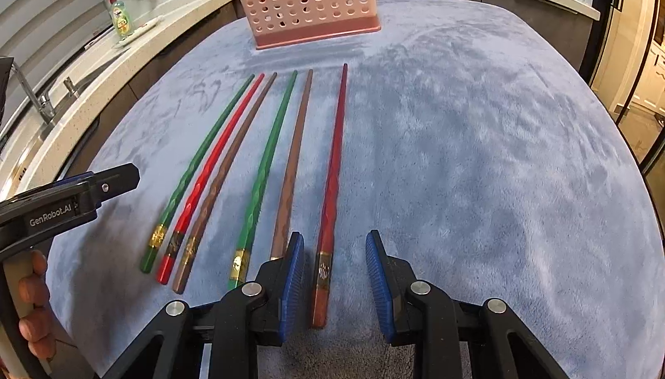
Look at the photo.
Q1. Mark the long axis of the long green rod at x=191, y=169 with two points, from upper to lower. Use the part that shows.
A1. x=253, y=74 and x=143, y=272

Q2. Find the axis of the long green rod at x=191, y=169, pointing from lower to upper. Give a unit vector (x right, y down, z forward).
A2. x=0.18, y=-0.82, z=0.54

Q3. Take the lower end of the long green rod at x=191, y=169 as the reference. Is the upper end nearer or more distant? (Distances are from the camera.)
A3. more distant

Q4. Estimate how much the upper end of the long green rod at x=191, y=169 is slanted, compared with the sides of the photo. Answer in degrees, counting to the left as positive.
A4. -29

